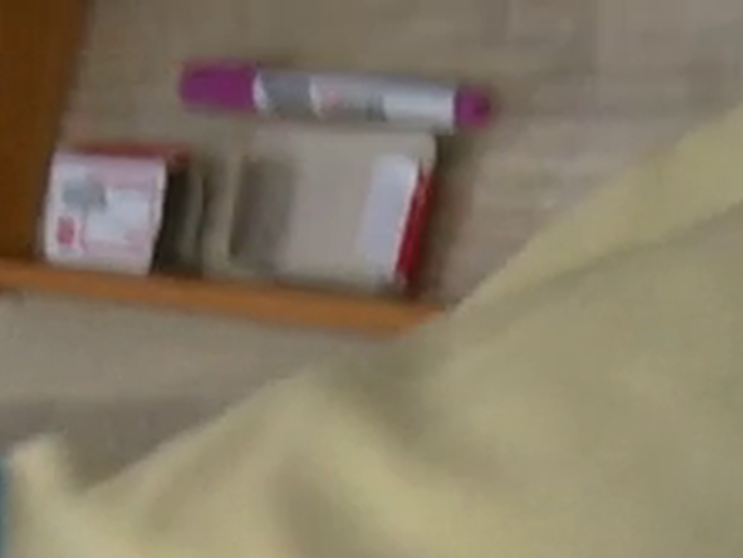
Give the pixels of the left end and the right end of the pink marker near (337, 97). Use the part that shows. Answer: (180, 82) and (491, 113)
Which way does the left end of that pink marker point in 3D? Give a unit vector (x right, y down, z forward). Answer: [-0.72, -0.13, 0.69]
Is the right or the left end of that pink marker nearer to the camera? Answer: right
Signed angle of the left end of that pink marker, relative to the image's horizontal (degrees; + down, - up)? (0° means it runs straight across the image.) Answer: -6
